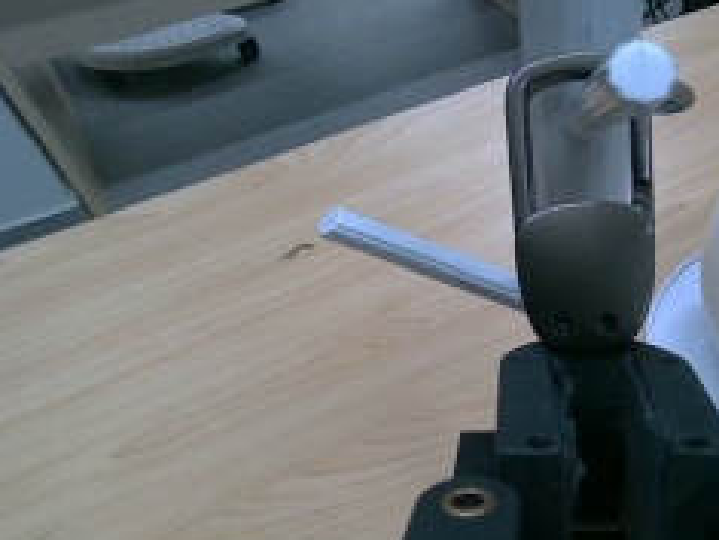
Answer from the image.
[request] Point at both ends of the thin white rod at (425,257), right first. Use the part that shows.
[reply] (524,295) and (321,218)
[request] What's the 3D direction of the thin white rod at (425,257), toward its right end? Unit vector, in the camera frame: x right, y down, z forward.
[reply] [0.93, 0.32, 0.17]
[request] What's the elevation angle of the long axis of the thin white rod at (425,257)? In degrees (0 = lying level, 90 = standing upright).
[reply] 32 degrees
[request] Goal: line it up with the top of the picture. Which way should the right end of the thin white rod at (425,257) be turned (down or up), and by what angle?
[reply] Turn it 21 degrees up
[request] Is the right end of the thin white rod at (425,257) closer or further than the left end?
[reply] Further
